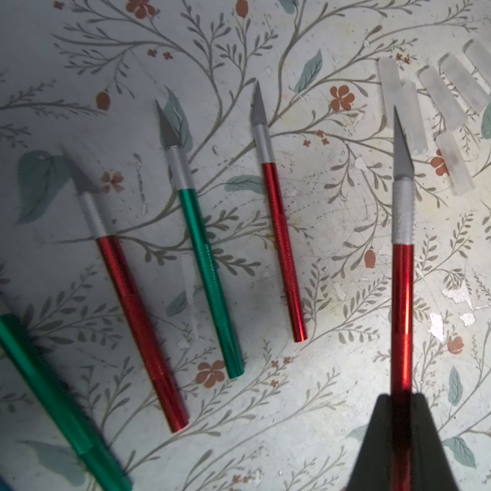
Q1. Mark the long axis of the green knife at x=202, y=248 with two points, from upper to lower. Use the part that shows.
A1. x=161, y=102 and x=238, y=376

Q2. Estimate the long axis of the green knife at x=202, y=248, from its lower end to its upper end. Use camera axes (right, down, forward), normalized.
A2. (-0.25, -0.96, 0.10)

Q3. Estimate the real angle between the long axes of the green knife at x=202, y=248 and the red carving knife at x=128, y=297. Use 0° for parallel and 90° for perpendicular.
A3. 4 degrees

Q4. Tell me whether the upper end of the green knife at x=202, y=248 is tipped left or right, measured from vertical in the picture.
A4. Left

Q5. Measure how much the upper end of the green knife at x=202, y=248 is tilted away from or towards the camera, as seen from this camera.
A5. 8 degrees away from the camera

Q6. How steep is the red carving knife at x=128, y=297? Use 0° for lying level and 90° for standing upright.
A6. 1 degree

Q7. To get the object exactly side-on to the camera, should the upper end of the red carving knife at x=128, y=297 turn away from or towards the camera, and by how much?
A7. Turn it 4 degrees towards the camera

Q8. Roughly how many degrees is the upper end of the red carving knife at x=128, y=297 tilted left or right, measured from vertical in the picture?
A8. 22 degrees left

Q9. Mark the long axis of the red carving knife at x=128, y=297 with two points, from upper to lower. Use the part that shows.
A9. x=69, y=150 and x=181, y=428

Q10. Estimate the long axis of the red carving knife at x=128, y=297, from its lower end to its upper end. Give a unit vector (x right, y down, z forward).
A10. (-0.32, -0.94, 0.10)

